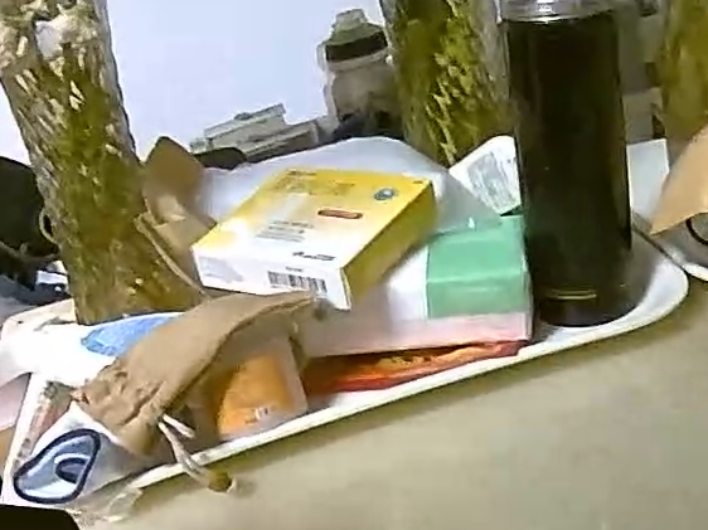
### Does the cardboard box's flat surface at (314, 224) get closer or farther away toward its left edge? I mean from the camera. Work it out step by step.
Normal (right, down, forward): [-0.20, -0.83, -0.52]
Result: farther away

